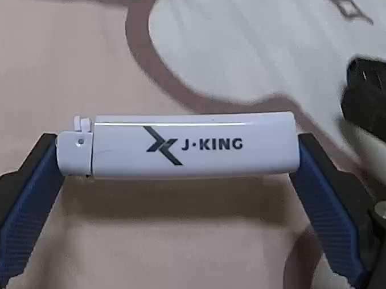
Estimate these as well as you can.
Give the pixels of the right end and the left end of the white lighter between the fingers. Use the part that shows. (298,141) and (56,147)
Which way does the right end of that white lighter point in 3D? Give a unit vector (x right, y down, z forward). x=1.00, y=-0.03, z=0.05
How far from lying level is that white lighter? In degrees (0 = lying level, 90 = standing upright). 5 deg.
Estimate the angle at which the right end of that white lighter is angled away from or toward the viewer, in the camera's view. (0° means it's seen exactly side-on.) 0 deg.
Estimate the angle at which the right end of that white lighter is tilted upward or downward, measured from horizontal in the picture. Up by 2 deg.
